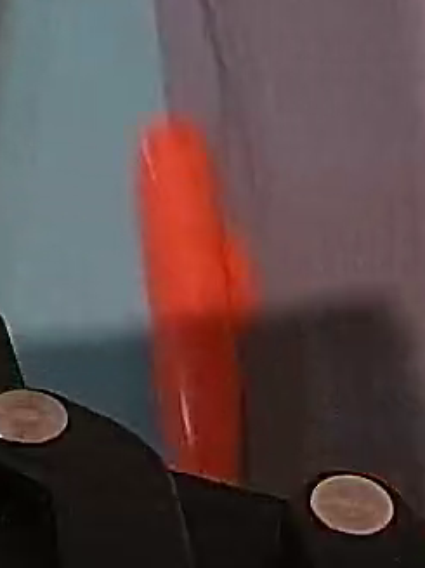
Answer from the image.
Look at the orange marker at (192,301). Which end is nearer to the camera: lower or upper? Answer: Lower
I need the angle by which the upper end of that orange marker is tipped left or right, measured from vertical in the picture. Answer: 7° left
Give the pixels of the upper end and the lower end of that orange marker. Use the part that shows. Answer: (166,115) and (210,487)
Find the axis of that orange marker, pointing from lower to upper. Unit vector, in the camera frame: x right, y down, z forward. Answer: (-0.15, -0.98, 0.16)
